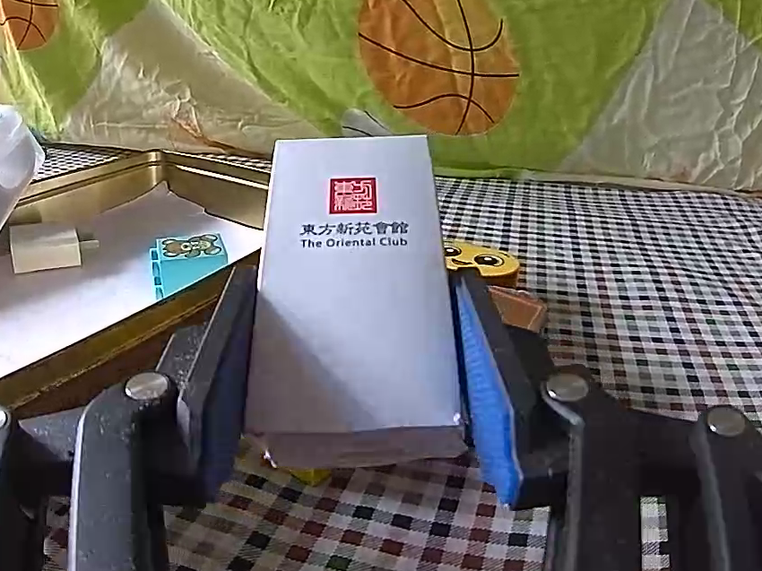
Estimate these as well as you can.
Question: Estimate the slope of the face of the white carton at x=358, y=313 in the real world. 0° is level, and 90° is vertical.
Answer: 31 degrees.

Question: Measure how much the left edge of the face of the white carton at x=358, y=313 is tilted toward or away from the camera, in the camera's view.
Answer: Away from the camera by 5 degrees.

